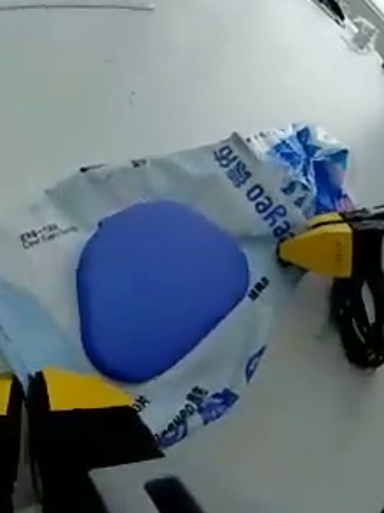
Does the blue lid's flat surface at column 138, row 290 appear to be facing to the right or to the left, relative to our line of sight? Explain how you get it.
Normal (right, down, forward): [0.77, -0.28, -0.58]
Result: right
